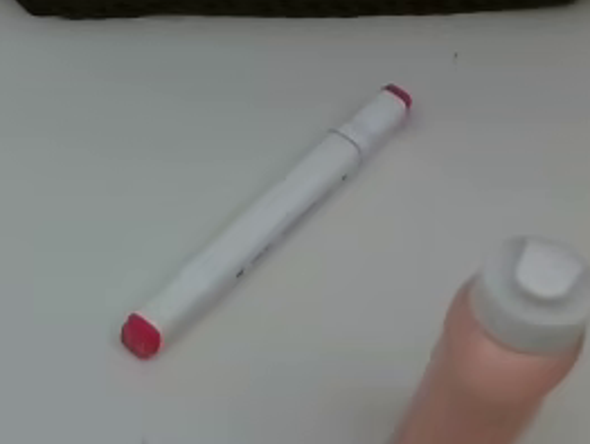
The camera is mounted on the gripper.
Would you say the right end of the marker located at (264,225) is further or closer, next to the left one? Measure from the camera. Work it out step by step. Ends: right (407,94); left (129,350)
Axis, left to right (right, down, forward): (0.61, -0.57, 0.55)
Result: further
